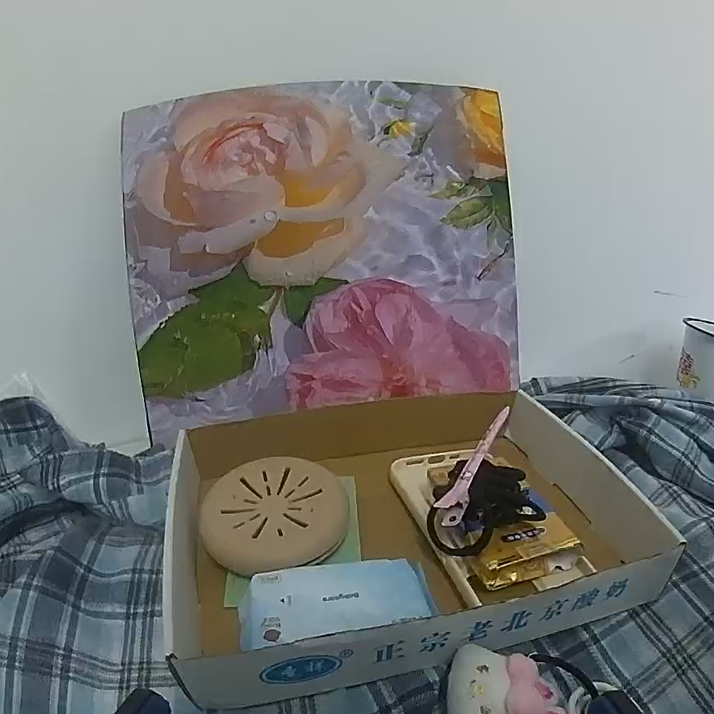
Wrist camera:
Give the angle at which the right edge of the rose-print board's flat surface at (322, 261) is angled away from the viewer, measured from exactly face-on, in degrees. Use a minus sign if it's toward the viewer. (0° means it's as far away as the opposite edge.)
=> 5
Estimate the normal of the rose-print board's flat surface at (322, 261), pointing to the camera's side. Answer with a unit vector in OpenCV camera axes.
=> (0.16, 0.05, -0.99)
